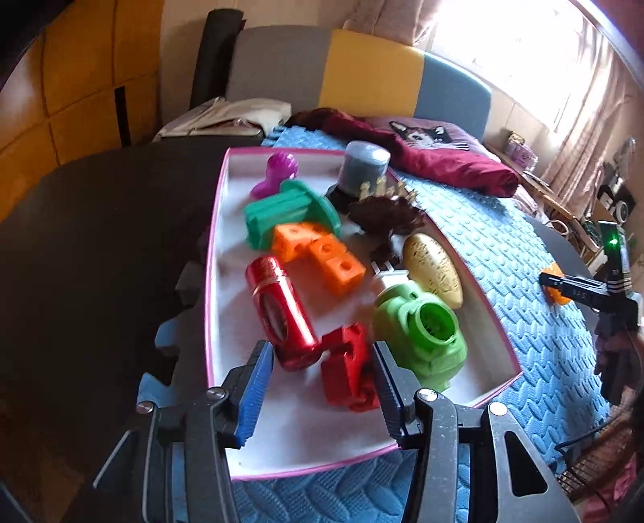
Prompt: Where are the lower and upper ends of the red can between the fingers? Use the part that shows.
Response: [306, 367] and [258, 258]

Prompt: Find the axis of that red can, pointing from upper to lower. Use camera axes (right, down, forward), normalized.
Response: x=0.44, y=0.75, z=-0.49

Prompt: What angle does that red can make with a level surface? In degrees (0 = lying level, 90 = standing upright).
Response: 6°

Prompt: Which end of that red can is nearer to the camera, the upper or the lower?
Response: The lower end

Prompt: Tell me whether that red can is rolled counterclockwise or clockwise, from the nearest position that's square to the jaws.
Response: Counterclockwise

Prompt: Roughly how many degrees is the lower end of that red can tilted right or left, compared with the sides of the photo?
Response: Right by 24°

